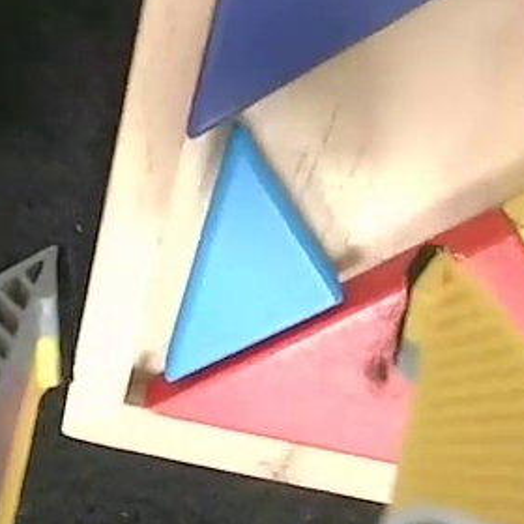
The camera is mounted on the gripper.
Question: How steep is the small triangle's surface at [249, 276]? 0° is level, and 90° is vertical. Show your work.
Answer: Normal (right, down, forward): (0.04, 0.54, -0.84)
Up: (0.06, 0.52, -0.85)
Result: 2°.

